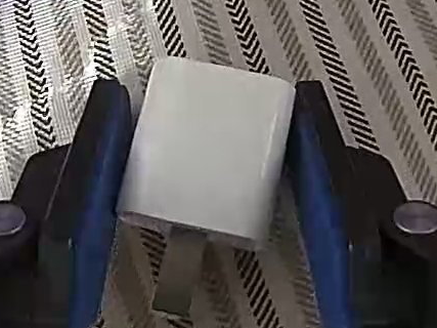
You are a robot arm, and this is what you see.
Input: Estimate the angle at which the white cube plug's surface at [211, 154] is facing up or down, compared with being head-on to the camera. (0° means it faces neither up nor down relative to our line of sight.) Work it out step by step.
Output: Normal (right, down, forward): (0.09, -0.04, -1.00)
Result: 3° up
